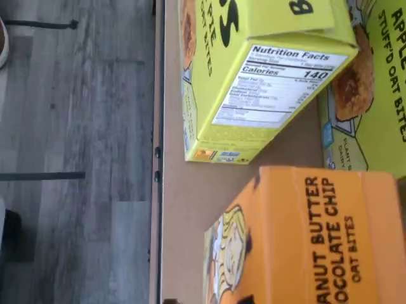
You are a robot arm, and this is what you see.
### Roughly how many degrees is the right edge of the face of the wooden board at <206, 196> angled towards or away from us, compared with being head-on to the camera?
away from us by 6 degrees

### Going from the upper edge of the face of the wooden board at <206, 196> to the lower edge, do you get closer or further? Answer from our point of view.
closer

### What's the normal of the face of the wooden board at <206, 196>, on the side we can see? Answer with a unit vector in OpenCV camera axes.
x=0.10, y=-0.35, z=-0.93

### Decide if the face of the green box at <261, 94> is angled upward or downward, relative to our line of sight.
downward

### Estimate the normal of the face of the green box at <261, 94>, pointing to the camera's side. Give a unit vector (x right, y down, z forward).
x=0.00, y=0.94, z=-0.35

